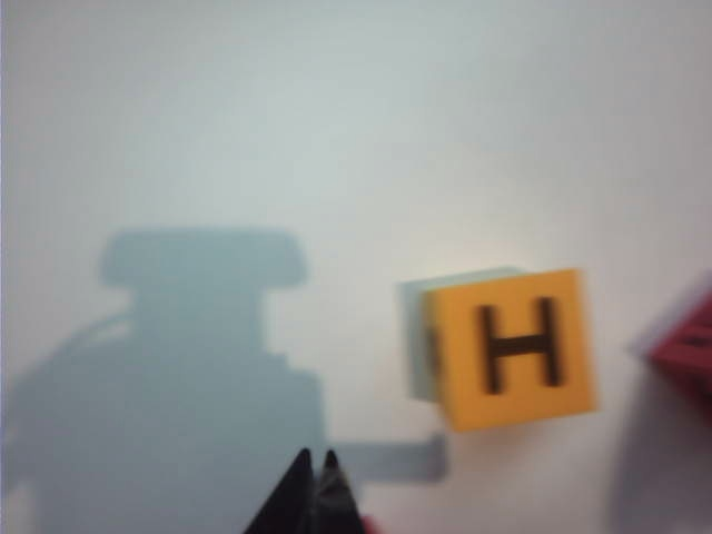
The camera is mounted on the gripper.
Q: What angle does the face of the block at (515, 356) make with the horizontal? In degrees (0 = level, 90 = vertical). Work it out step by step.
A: Normal (right, down, forward): x=-0.05, y=-0.04, z=-1.00
Up: x=-0.06, y=-0.05, z=-1.00
Result: 1°
